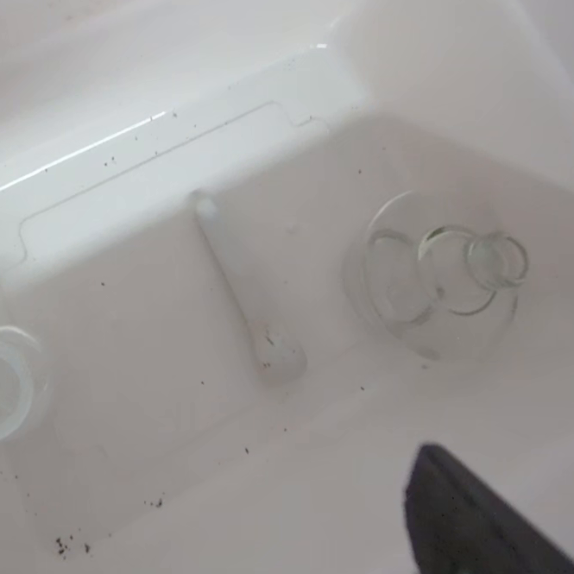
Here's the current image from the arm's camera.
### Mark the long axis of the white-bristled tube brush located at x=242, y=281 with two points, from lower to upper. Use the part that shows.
x=293, y=380 and x=196, y=190

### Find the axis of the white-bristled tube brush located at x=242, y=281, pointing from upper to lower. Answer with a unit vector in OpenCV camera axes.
x=0.47, y=0.88, z=0.10

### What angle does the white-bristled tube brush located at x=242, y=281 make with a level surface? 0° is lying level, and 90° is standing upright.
2°

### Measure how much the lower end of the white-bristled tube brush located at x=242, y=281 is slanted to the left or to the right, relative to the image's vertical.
Right by 27°

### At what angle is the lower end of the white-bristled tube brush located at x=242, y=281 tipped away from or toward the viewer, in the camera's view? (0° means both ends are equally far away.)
Away by 4°

